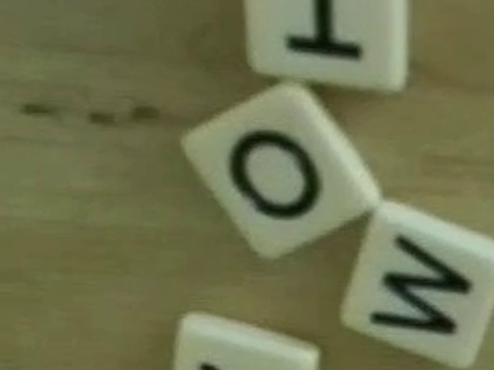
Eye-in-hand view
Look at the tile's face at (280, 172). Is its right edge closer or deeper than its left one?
Closer
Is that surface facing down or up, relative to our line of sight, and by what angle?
21° down
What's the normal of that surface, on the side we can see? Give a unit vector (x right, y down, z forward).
(-0.33, 0.35, -0.88)
